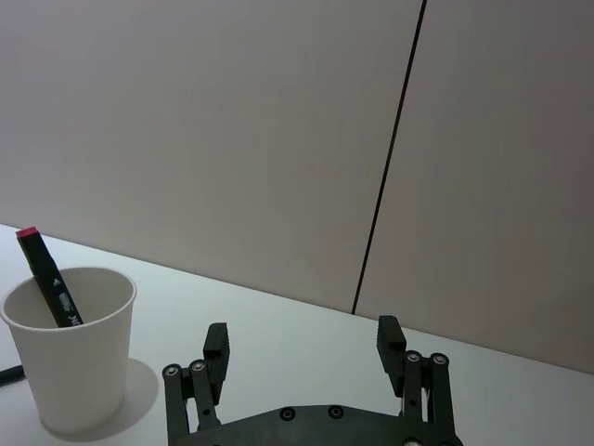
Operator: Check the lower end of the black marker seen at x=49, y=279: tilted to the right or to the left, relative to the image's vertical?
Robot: right
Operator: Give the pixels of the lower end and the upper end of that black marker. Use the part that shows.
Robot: x=71, y=328 and x=25, y=229
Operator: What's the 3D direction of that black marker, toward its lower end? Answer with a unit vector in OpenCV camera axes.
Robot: (0.33, 0.93, 0.14)
